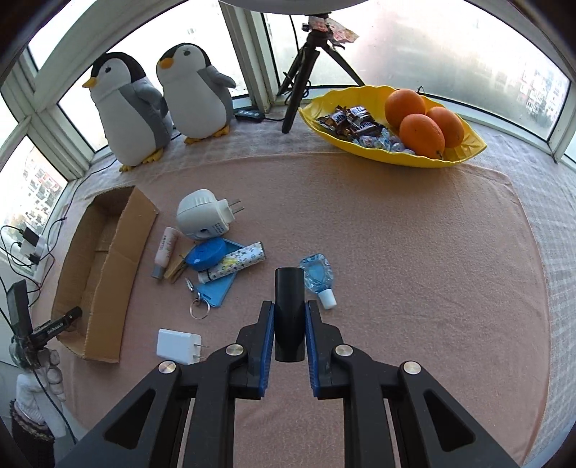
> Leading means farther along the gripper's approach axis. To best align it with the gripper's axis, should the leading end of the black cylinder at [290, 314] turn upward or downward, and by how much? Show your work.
Ends: upper [290, 267]; lower [289, 361]
Axis, lower to upper (right, down, forward): [0.01, -0.93, 0.37]
Fingers: [0.00, -0.18, 0.98]
Result: Turn it down by 58 degrees.
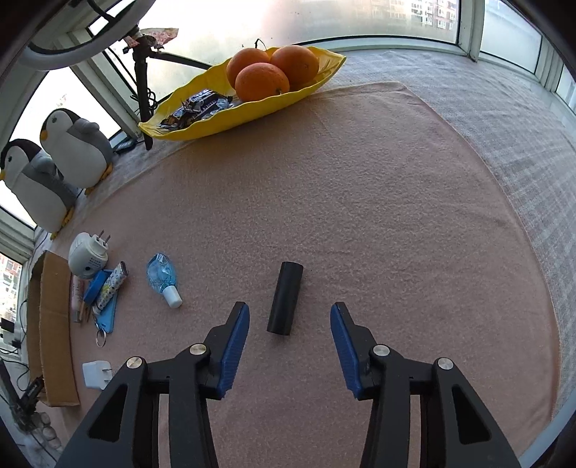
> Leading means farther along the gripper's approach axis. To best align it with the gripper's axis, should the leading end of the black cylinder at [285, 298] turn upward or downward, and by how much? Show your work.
Ends: upper [292, 262]; lower [278, 334]
Axis, lower to upper (right, down, forward): [0.19, -0.92, 0.35]
Fingers: [0.00, -0.18, 0.98]
Result: Turn it down by 59 degrees.
